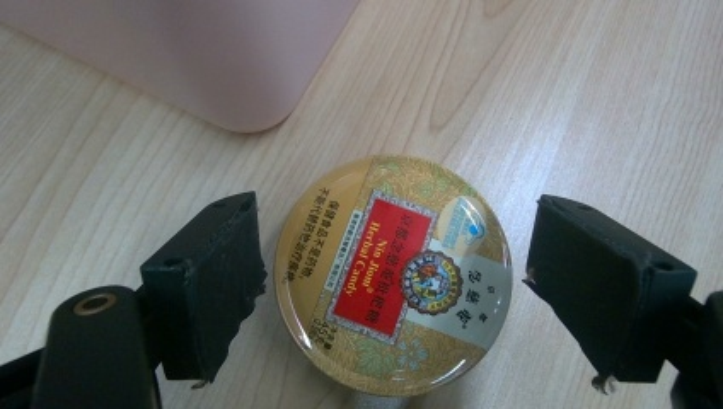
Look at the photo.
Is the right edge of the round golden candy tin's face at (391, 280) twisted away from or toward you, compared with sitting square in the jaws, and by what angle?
1° toward me
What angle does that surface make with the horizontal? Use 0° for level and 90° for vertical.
2°
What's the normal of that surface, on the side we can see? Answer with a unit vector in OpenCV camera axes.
(-0.02, -0.25, -0.97)
